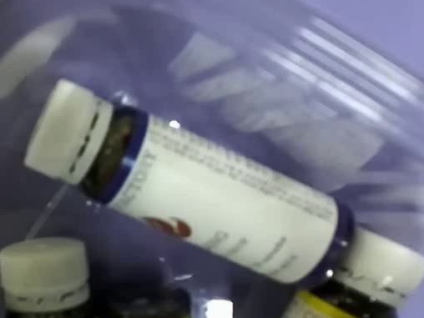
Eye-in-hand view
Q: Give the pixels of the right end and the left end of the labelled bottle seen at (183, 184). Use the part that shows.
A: (340, 260) and (39, 115)
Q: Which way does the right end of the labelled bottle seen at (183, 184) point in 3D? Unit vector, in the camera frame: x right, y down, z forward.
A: x=0.85, y=0.44, z=0.29
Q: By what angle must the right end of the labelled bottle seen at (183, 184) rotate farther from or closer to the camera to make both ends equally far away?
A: turn it 17 degrees closer to the camera
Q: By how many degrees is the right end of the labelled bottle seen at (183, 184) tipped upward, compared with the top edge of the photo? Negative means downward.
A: -26
